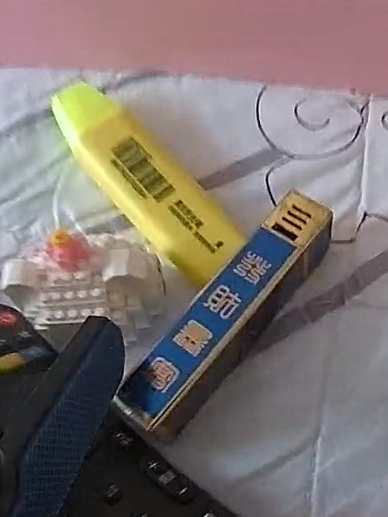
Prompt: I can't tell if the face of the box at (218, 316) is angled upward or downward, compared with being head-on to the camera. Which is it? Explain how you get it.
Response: Normal (right, down, forward): (-0.16, -0.48, -0.86)
Result: Upward.

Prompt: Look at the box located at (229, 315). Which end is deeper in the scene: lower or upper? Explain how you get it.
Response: Ends: lower (136, 424); upper (322, 204)
Axis, upper to lower (right, down, forward): (-0.65, 0.71, -0.27)
Result: The upper end.

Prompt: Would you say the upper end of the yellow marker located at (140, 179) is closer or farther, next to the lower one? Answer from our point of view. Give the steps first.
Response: Ends: upper (62, 89); lower (222, 268)
Axis, lower to upper (right, down, forward): (-0.62, -0.67, 0.40)
Result: Farther.

